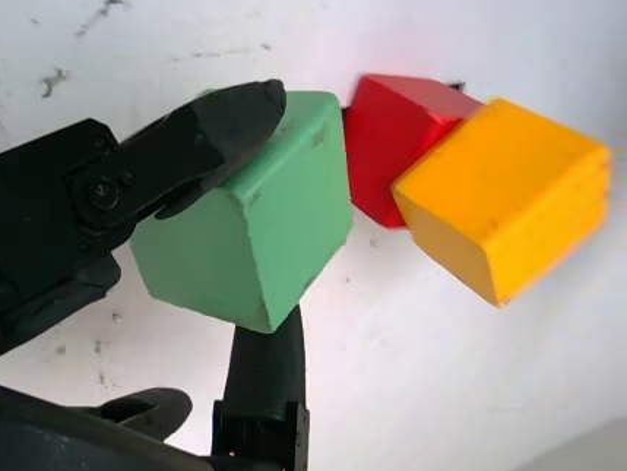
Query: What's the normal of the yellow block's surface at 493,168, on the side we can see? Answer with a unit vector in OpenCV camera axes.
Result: [-0.30, -0.53, -0.80]
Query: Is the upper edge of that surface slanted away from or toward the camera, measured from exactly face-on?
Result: away from the camera
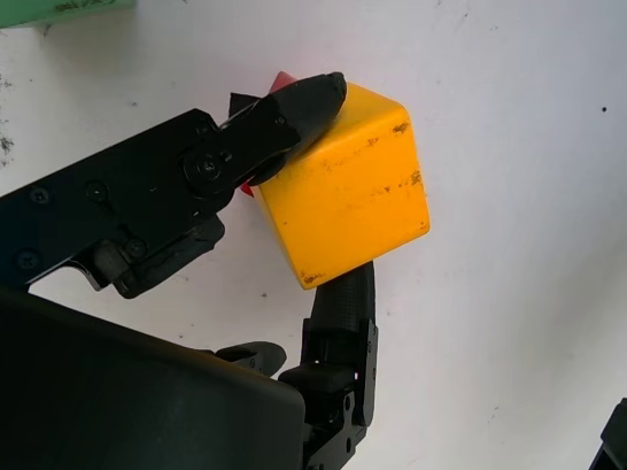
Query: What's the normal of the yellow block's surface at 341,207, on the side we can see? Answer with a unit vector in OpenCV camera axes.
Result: [0.45, 0.28, -0.85]
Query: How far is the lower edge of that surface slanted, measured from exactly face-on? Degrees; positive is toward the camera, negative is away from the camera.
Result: -15
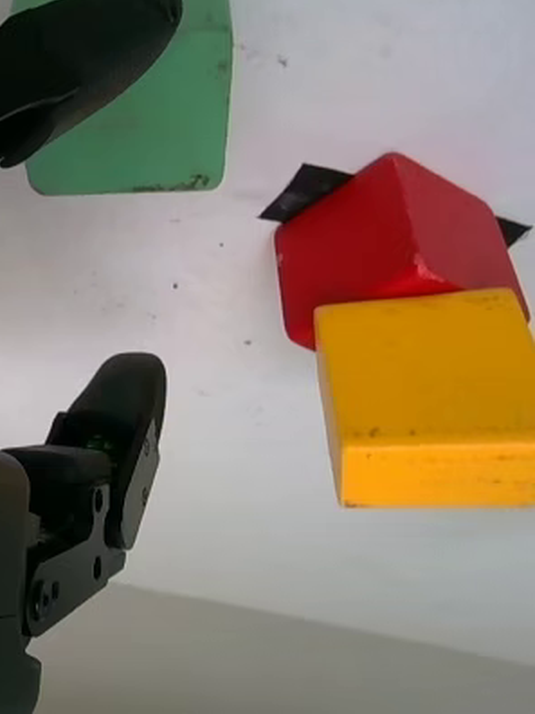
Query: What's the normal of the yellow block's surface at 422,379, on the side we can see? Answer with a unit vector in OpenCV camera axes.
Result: [-0.01, -0.45, -0.89]
